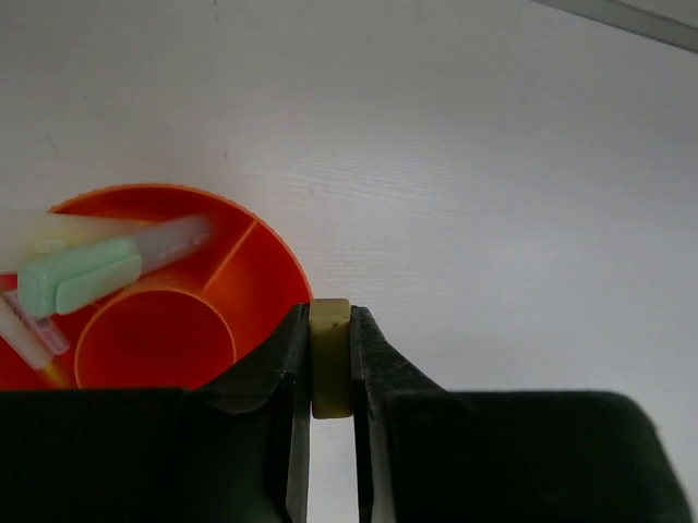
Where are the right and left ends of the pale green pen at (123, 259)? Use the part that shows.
(210, 224) and (19, 301)

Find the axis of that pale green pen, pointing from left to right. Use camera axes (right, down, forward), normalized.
(0.40, -0.34, 0.85)

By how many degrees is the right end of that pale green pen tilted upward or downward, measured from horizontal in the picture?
22 degrees up

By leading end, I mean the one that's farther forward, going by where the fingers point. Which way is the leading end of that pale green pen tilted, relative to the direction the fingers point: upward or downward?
Down

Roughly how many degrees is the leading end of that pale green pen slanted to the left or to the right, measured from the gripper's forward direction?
26 degrees right

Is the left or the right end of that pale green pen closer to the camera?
Left

